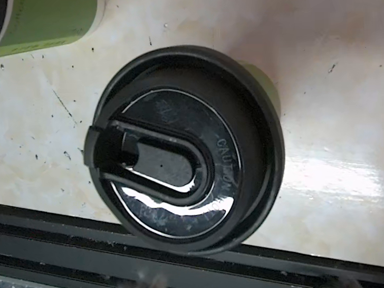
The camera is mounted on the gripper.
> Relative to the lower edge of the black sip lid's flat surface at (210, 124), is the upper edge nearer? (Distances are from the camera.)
yes
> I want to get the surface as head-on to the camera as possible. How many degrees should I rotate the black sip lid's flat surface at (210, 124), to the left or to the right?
turn it right by 19°
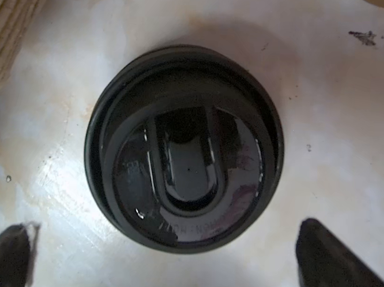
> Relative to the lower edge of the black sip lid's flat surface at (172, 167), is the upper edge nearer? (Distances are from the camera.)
yes
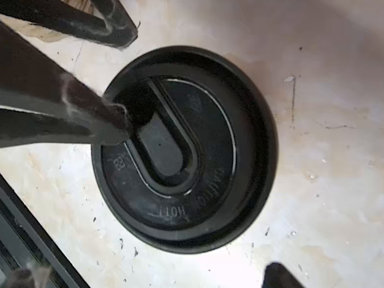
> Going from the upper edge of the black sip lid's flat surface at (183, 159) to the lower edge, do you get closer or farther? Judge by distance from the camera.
farther
